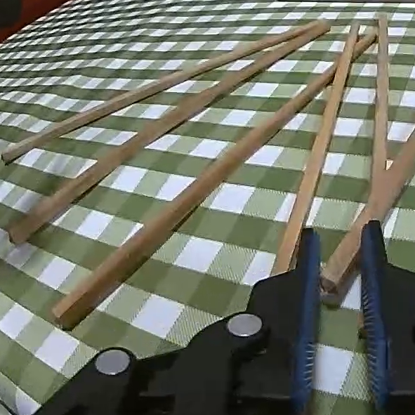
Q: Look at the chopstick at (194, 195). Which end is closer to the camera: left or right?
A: left
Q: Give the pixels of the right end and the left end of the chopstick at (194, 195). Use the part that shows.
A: (337, 67) and (58, 325)
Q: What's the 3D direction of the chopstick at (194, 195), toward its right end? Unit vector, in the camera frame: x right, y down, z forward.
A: (0.66, -0.63, 0.40)
